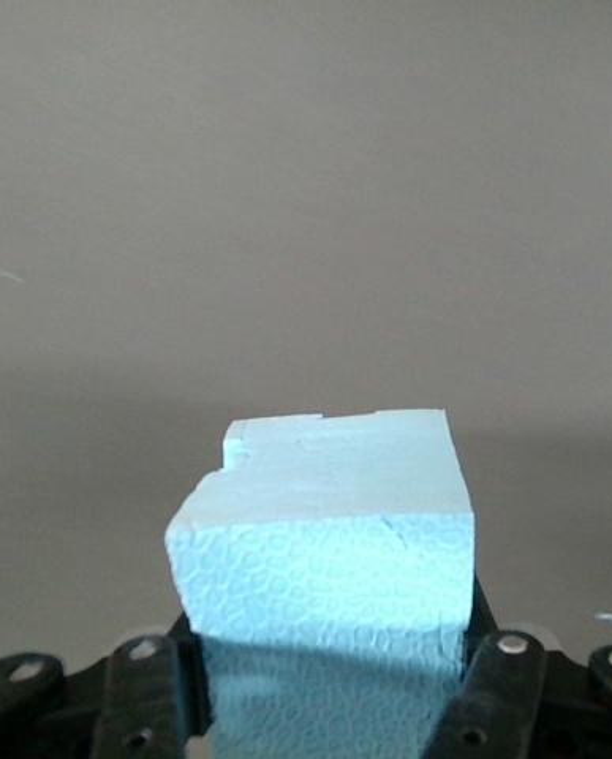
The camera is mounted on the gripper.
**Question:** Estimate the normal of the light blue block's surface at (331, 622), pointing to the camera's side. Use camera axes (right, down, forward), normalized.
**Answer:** [-0.10, 0.26, -0.96]

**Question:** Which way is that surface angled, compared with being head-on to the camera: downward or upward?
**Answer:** Down

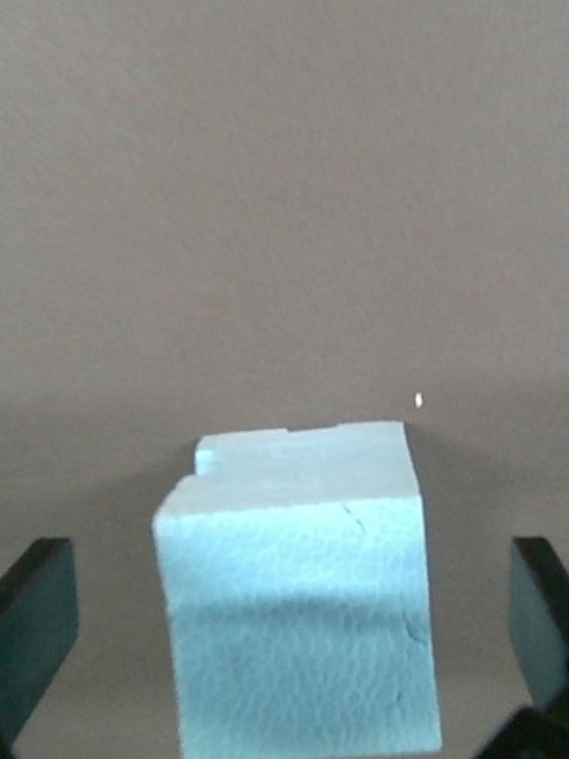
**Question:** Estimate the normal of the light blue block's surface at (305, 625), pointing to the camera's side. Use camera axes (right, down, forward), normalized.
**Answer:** [-0.07, 0.19, -0.98]

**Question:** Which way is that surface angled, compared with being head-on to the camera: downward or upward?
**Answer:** Down

